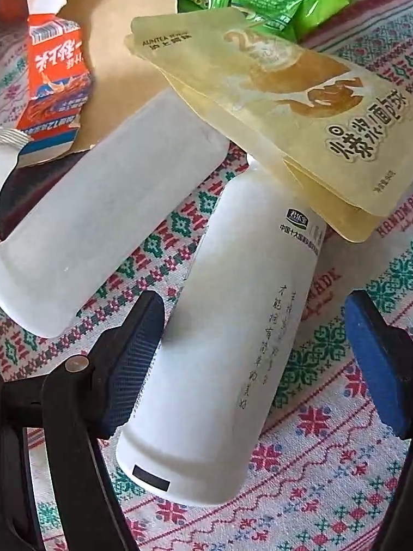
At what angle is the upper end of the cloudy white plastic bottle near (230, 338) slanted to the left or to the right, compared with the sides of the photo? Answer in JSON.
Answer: {"direction": "right", "degrees": 20}
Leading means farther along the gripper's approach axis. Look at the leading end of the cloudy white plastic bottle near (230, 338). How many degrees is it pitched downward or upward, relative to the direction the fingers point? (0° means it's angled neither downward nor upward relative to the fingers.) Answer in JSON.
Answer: {"direction": "up", "degrees": 50}
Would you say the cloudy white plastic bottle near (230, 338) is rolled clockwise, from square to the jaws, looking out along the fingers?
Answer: Yes.
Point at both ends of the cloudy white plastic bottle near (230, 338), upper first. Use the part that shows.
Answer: (288, 171) and (170, 500)
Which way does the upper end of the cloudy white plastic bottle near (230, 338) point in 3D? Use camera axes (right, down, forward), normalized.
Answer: [0.36, -0.92, 0.17]
